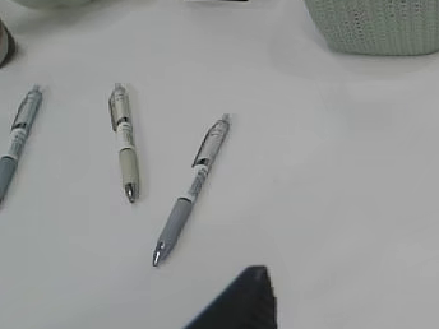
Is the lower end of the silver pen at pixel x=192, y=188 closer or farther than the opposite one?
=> Closer.
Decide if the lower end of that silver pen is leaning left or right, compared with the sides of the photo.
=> Left.
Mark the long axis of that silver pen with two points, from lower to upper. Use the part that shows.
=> x=155, y=266 and x=226, y=114
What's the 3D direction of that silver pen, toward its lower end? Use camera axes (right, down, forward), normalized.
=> x=-0.32, y=0.77, z=-0.55
